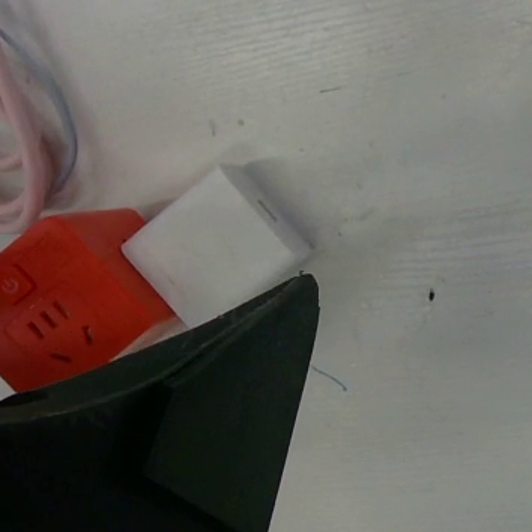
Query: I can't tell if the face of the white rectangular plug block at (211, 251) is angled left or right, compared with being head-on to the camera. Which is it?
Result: left
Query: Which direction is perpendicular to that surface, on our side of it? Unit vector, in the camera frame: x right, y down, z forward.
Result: x=-0.30, y=0.15, z=-0.94
